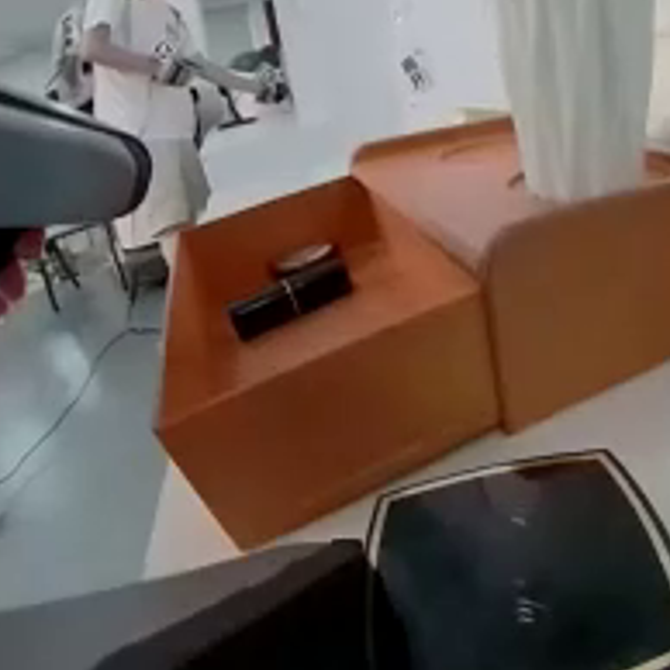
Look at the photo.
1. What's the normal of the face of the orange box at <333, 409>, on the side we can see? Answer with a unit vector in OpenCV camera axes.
(0.24, 0.40, -0.88)
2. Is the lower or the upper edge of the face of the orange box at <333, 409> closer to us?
Upper
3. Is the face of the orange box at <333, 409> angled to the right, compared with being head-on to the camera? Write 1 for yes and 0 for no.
1
